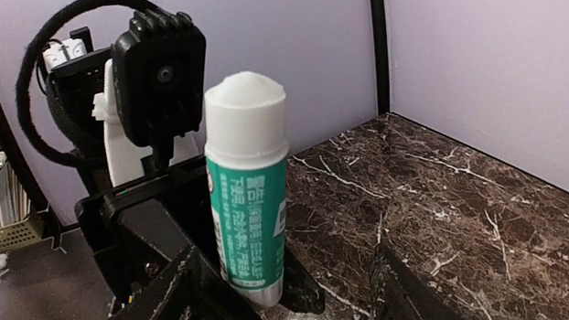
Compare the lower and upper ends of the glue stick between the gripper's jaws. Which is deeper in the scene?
the lower end
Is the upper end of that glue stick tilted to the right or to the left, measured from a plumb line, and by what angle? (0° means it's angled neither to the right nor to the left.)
to the right by 10°
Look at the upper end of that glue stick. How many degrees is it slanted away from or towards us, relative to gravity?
away from us by 1°
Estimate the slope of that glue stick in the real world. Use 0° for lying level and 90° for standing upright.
80°
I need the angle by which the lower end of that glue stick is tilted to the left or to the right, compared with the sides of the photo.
to the right by 4°
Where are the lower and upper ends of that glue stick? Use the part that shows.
[255, 307] and [240, 71]
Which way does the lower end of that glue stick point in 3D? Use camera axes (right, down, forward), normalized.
[-0.01, 0.87, 0.50]
